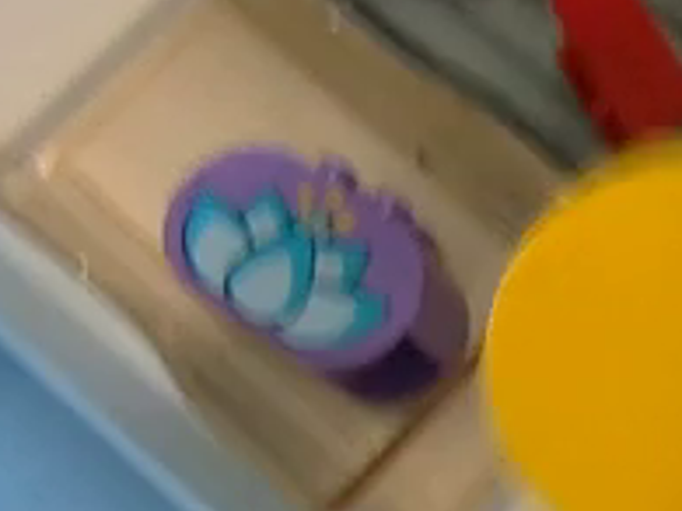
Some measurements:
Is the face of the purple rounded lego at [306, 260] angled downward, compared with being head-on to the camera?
Nope
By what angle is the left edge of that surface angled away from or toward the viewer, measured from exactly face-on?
Away from the viewer by 24°
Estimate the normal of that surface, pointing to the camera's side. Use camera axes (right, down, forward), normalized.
x=-0.35, y=-0.36, z=-0.86
